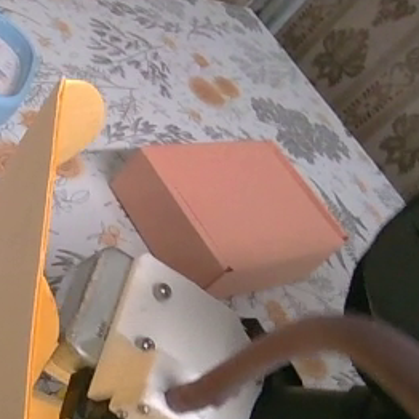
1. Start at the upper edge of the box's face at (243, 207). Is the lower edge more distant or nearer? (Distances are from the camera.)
Nearer
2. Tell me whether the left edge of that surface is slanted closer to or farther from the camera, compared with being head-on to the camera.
Closer to the camera
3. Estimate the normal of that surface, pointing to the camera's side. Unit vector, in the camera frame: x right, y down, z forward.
x=0.62, y=-0.60, z=-0.51
